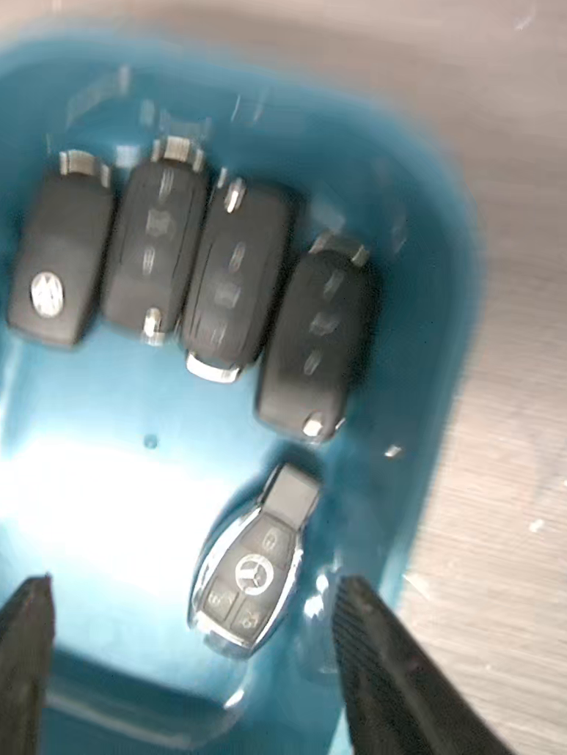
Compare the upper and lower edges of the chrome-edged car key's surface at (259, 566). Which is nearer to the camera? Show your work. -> Normal (right, down, forward): (0.07, 0.12, -0.99)
Result: the upper edge
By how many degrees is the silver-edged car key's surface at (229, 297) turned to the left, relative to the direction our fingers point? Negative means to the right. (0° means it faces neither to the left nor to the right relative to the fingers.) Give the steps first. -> Normal (right, down, forward): (-0.02, 0.15, -0.99)
Fingers: (-0.12, -0.54, 0.83)
Result: 10
